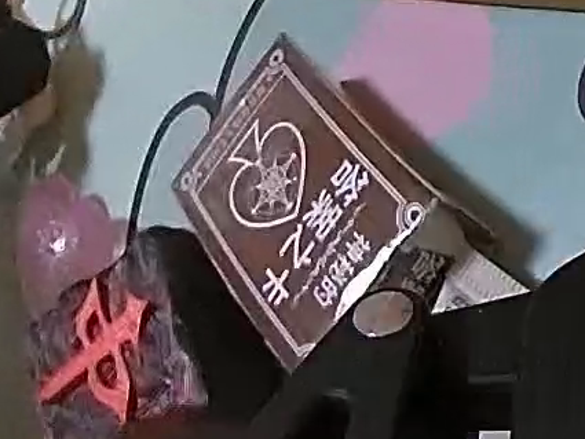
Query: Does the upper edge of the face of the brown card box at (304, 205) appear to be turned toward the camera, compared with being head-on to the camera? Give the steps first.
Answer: Normal (right, down, forward): [-0.65, -0.32, -0.69]
Result: no
